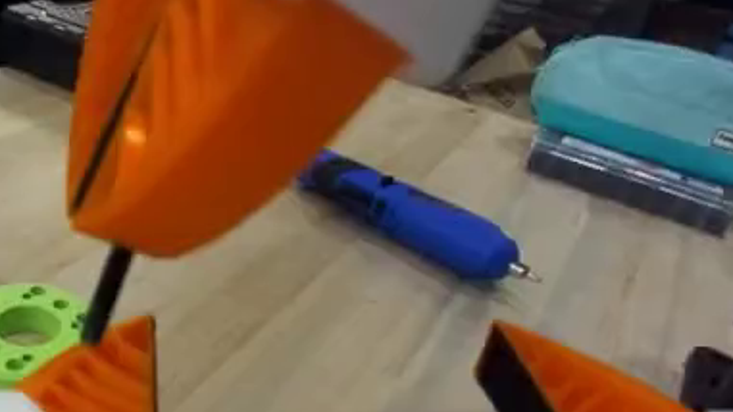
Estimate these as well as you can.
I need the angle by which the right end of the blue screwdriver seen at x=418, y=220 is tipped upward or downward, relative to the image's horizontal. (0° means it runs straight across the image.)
downward by 27°
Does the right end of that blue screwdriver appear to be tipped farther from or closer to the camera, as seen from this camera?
closer to the camera
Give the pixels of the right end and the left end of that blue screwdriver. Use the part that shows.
x=539, y=280 and x=307, y=164
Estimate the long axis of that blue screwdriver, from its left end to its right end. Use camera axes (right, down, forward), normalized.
[0.81, 0.44, -0.40]
